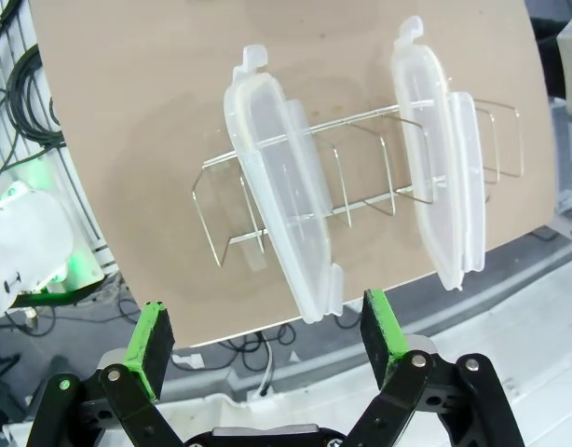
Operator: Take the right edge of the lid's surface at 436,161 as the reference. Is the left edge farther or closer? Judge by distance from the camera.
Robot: farther
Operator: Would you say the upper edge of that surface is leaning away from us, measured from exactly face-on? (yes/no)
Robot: no
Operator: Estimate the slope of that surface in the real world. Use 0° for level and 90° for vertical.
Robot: 74°
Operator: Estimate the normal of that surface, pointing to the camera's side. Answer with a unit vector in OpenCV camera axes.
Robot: [-0.95, 0.18, 0.25]
